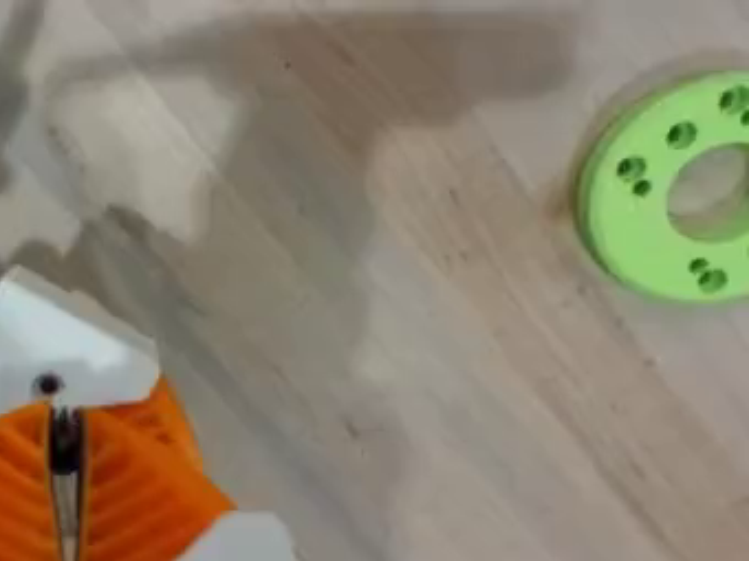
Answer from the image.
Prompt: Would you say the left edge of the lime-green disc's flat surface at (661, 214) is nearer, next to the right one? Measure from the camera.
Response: yes

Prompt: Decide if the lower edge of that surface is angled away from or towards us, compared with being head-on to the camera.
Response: away

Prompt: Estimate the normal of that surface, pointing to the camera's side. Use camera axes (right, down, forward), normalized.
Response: (0.12, 0.23, -0.97)

